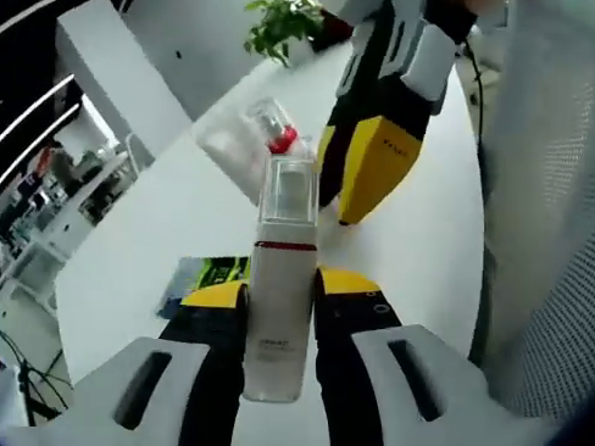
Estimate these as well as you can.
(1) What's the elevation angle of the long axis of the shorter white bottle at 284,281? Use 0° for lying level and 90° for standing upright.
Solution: 24 degrees
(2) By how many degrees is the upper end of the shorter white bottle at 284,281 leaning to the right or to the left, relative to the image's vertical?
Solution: 7 degrees to the right
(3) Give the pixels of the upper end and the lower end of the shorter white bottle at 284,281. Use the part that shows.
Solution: 297,157 and 267,402
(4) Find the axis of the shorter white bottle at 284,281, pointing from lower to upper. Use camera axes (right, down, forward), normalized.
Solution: (0.09, -0.97, 0.21)
